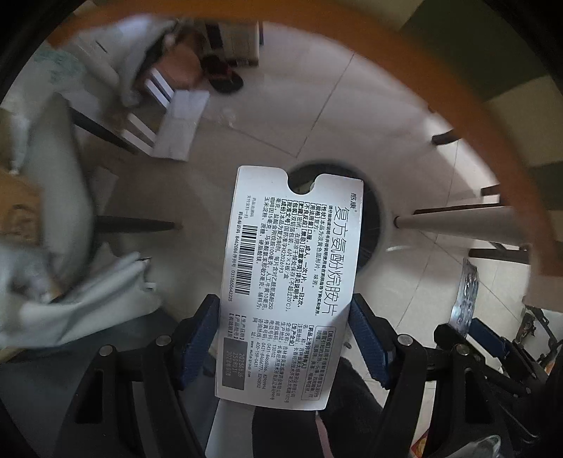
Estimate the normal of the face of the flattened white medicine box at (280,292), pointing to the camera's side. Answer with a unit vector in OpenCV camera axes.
(-0.04, -0.08, -1.00)

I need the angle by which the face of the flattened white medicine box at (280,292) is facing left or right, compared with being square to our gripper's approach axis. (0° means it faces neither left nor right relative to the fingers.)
left by 2°

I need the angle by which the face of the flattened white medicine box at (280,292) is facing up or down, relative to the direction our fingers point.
up by 18°

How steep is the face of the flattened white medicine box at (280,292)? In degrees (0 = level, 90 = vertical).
8°

